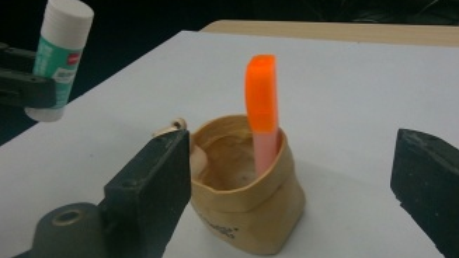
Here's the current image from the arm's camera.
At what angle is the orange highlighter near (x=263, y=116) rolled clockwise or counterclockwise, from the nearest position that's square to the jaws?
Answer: counterclockwise by 4 deg
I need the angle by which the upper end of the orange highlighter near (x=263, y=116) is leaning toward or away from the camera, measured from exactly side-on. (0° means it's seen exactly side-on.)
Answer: toward the camera by 24 deg
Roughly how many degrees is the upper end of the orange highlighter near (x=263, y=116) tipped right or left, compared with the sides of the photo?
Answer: left by 3 deg
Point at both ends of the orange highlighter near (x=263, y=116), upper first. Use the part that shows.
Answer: (x=259, y=55) and (x=266, y=177)
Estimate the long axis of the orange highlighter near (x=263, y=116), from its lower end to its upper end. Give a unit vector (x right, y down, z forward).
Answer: x=-0.10, y=-0.90, z=-0.42
